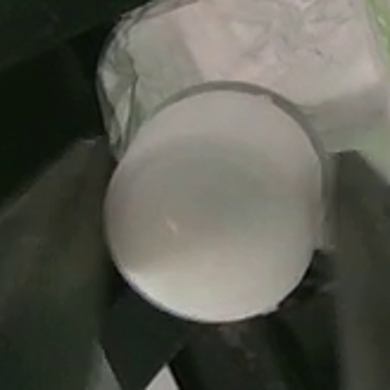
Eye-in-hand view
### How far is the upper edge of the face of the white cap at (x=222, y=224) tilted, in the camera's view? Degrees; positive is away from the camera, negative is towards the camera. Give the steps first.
Normal (right, down, forward): [0.00, 0.26, -0.96]
Result: -17

